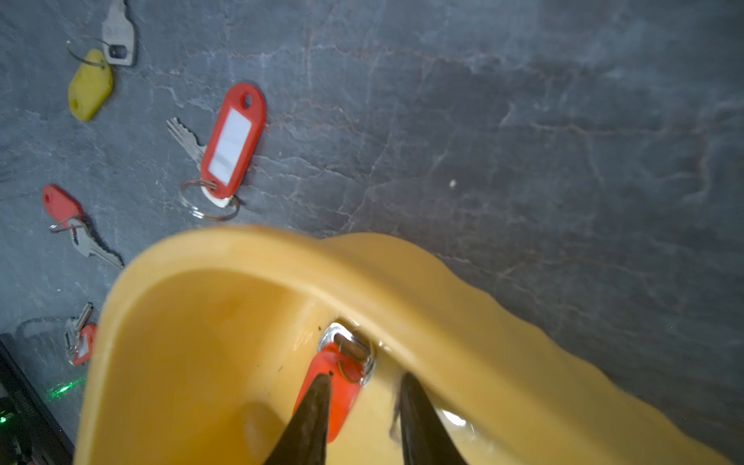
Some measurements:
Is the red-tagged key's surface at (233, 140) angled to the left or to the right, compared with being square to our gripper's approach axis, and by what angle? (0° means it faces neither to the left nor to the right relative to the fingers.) Left by 22°.
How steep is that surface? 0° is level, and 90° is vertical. 2°.
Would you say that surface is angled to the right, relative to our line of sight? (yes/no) No.
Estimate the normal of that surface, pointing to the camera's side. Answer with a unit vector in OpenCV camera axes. (-0.33, 0.14, -0.93)
